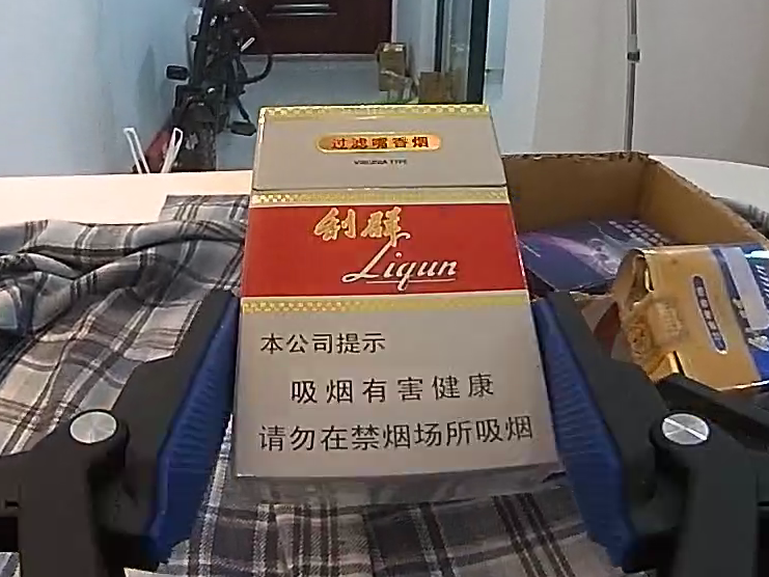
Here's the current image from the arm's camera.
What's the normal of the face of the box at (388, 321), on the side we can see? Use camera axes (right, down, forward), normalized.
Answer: (0.05, -0.48, -0.87)
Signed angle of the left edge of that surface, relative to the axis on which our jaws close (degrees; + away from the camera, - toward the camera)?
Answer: -3
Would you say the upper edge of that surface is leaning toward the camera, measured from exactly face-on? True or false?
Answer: False.
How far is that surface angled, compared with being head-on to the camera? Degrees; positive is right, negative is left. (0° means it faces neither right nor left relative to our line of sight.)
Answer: 4
